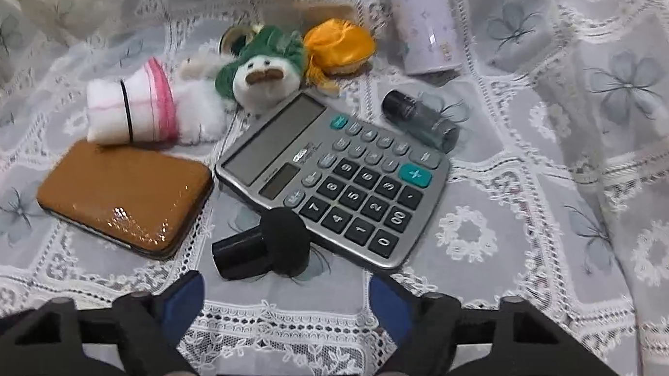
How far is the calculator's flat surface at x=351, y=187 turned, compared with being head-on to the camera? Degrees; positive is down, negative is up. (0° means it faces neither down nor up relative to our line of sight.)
-40
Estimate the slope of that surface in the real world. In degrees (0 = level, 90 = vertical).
3 degrees
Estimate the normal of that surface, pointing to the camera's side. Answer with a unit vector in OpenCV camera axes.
x=0.04, y=-0.64, z=-0.76
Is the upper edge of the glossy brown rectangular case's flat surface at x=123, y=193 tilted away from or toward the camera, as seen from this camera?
away from the camera
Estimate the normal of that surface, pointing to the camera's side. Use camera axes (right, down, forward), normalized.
x=0.02, y=-0.62, z=-0.79
